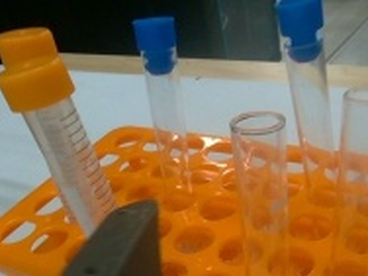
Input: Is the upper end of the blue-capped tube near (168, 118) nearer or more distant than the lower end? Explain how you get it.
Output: Ends: upper (153, 17); lower (181, 208)
Axis, lower to upper (right, down, forward): (-0.11, -0.89, -0.44)
Result: Nearer.
